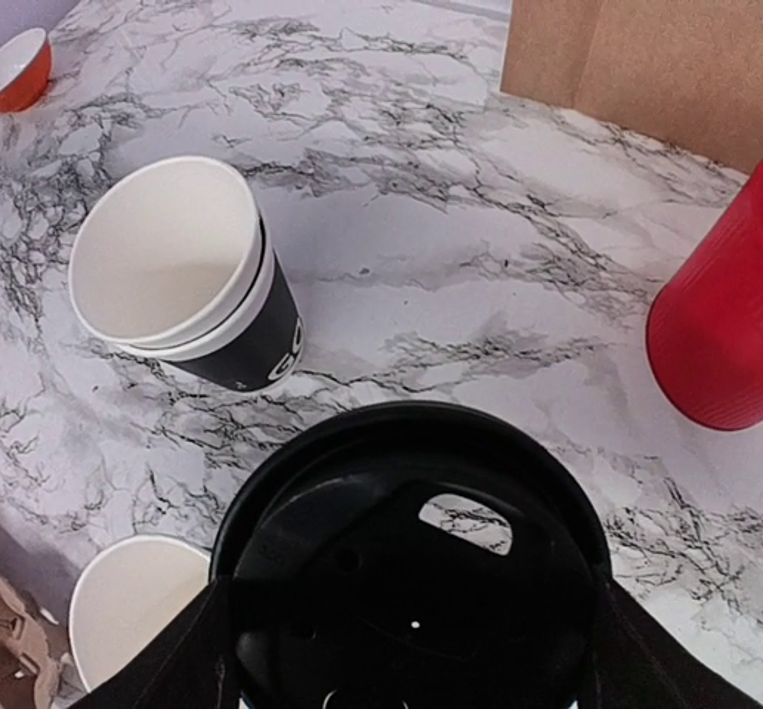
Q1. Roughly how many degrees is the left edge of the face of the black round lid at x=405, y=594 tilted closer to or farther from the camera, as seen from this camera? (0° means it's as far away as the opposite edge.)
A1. 2 degrees farther

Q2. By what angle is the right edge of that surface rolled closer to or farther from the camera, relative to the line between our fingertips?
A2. 3 degrees closer

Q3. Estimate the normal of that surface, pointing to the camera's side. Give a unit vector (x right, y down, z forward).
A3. (-0.09, -0.16, -0.98)

